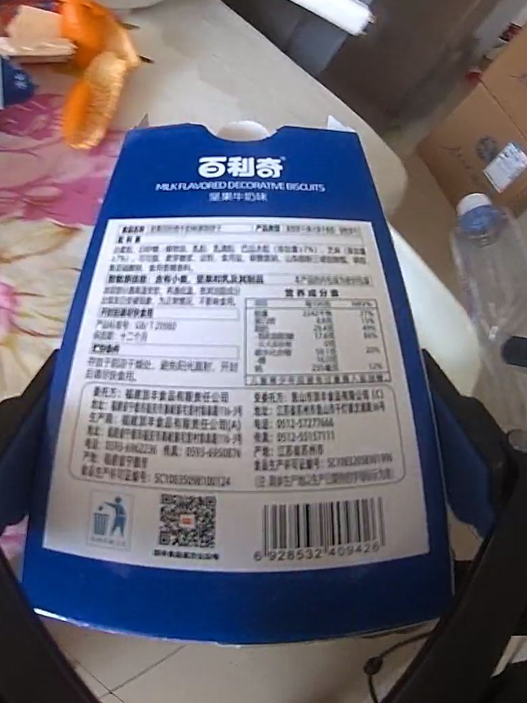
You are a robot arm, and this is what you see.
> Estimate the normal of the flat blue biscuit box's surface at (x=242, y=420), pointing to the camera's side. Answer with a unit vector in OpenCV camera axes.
(0.05, -0.43, -0.90)
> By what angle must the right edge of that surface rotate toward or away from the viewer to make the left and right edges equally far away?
turn it toward the viewer by 1 degree
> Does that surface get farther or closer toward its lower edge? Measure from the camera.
closer
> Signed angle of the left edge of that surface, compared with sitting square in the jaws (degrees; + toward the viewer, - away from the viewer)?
-1
